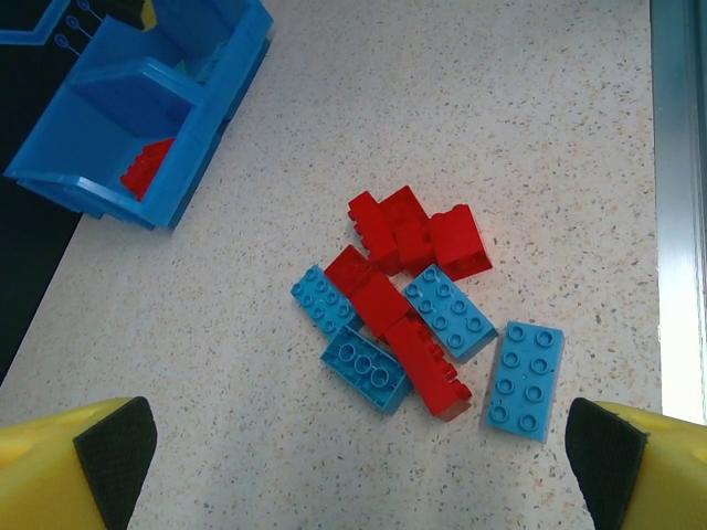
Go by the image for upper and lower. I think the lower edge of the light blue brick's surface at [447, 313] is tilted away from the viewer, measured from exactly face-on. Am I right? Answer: no
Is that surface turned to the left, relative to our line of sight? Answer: yes
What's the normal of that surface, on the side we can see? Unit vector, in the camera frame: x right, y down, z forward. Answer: [-0.45, -0.39, -0.80]
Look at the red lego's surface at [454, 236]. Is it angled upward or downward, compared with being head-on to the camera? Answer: up
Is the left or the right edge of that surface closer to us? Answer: right
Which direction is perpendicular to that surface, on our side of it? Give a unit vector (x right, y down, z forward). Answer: [-0.45, -0.38, -0.81]
